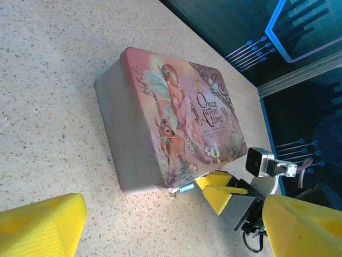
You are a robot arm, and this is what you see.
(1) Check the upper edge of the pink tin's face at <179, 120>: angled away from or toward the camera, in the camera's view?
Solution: Away from the camera
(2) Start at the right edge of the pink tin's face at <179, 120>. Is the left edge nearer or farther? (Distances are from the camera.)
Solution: Nearer
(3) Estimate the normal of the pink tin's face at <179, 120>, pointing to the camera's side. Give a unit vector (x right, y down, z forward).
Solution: [0.71, -0.31, -0.64]
